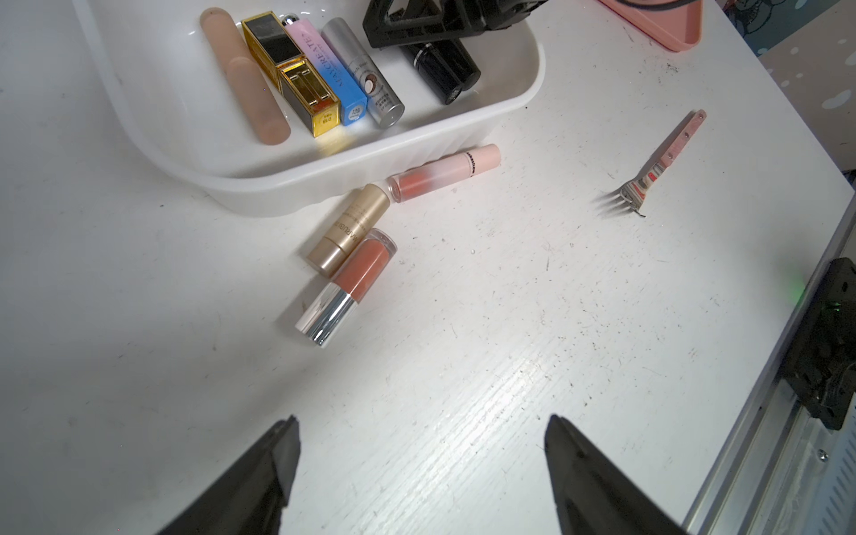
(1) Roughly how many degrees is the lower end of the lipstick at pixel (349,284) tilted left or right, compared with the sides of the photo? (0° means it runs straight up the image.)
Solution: left by 36 degrees
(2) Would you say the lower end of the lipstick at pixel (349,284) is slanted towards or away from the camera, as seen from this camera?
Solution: towards
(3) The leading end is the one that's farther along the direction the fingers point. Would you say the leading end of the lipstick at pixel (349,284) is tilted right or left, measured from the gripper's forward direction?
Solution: right
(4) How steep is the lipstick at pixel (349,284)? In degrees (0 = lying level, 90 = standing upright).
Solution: 2 degrees
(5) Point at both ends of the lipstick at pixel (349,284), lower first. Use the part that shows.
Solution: (309,339) and (386,234)
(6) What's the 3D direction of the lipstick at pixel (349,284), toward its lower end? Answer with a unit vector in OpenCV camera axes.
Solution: (-0.52, 0.77, -0.37)
